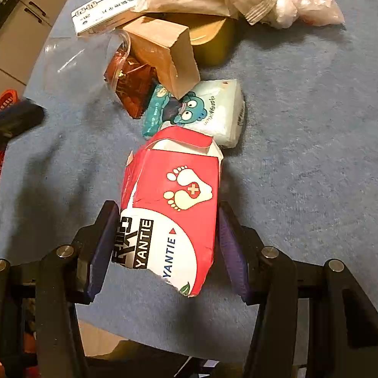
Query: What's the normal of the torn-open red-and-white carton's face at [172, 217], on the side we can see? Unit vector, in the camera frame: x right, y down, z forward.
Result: [0.08, -0.34, -0.94]
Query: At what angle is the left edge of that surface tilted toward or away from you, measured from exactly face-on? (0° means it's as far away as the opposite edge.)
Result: toward by 1°
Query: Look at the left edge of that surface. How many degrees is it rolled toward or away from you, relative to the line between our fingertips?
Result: away by 1°
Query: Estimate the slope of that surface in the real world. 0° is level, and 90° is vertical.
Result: 26°
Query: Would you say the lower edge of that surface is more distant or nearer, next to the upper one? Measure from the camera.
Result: nearer
